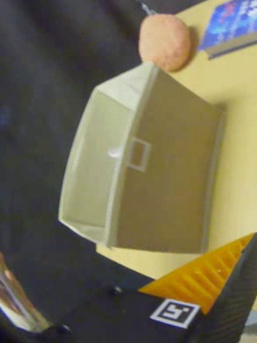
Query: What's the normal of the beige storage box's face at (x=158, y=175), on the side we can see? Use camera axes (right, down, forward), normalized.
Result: [0.53, 0.01, -0.85]
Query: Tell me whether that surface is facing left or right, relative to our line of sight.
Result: right
